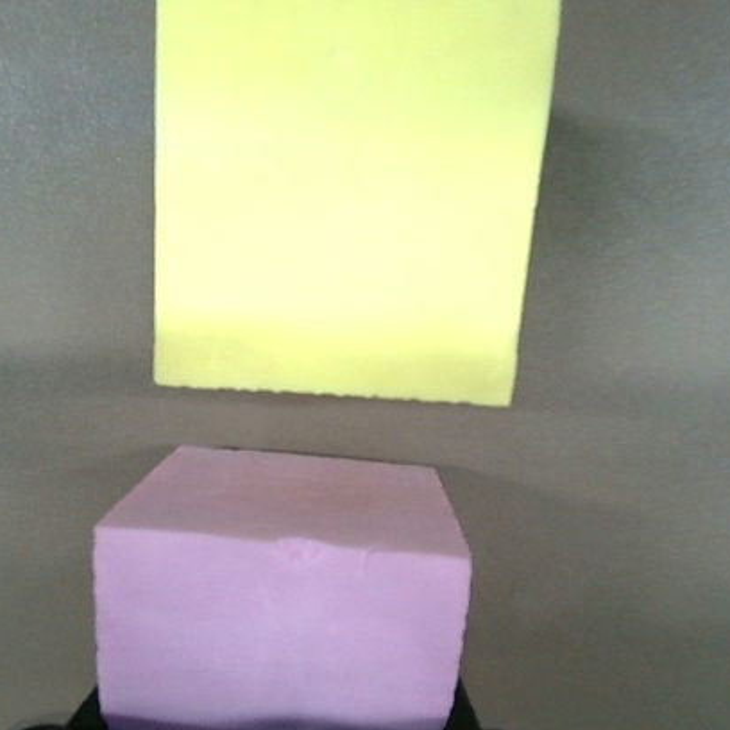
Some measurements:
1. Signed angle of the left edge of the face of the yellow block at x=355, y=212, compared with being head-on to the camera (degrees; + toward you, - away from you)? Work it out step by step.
Normal (right, down, forward): [0.01, 0.14, -0.99]
Result: 0
